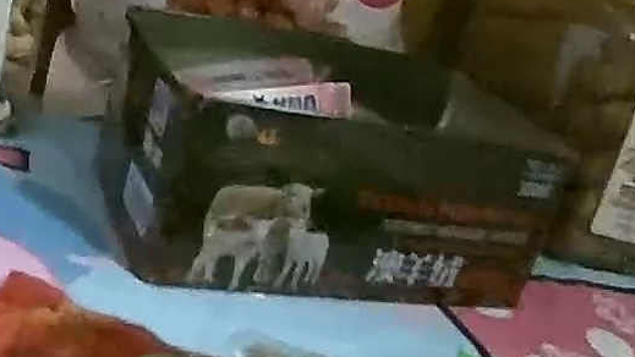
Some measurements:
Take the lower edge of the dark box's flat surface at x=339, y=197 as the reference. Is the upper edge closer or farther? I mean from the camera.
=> Closer.
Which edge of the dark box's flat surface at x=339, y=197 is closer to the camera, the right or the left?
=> Left.
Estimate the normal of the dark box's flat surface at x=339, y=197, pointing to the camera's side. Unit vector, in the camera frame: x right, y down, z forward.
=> (0.37, 0.43, -0.82)
